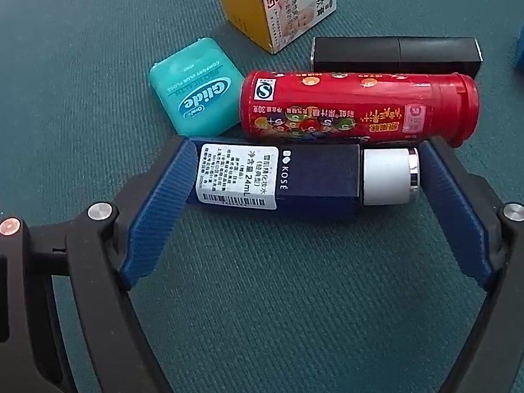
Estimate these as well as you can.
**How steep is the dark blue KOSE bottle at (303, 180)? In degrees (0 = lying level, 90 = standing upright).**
1 degree

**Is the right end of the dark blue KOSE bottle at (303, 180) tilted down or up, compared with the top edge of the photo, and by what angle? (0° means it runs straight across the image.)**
3 degrees down

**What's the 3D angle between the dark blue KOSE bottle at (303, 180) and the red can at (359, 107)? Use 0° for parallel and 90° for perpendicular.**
2 degrees

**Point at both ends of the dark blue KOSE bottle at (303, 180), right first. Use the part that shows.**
(419, 181) and (187, 170)

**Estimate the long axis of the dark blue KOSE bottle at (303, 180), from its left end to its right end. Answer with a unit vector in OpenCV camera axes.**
[0.97, 0.08, -0.23]

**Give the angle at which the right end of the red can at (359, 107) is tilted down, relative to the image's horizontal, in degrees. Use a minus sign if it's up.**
0

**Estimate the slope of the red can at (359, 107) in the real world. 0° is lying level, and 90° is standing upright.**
0 degrees

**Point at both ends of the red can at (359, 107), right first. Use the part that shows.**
(479, 105) and (240, 105)

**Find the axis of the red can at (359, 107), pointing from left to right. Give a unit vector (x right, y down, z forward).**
[0.98, 0.06, -0.20]

